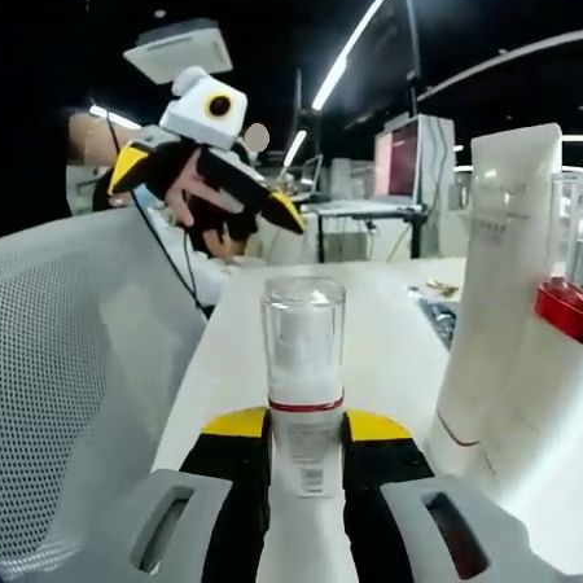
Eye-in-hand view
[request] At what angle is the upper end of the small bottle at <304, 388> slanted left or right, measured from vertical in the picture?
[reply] Left by 1°.
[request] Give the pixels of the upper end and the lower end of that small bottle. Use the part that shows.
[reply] <302, 277> and <307, 497>
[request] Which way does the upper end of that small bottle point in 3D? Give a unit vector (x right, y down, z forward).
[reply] (-0.02, -1.00, -0.05)
